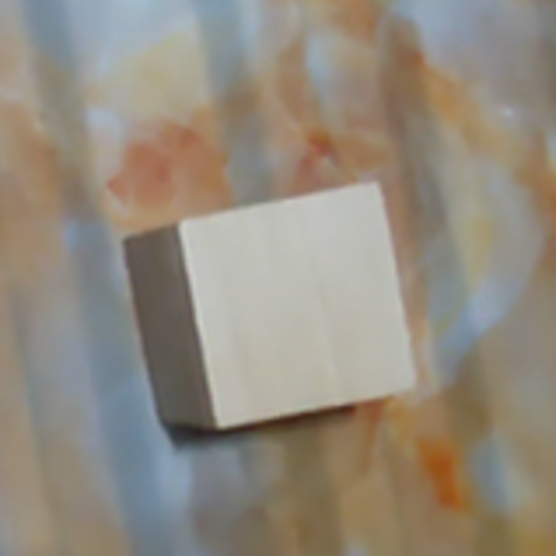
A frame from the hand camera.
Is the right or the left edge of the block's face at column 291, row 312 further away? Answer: right
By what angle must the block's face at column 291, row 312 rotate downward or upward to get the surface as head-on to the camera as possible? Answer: turn it 3° down
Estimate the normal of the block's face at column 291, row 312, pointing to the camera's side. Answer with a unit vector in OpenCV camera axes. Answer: (0.35, -0.07, -0.93)
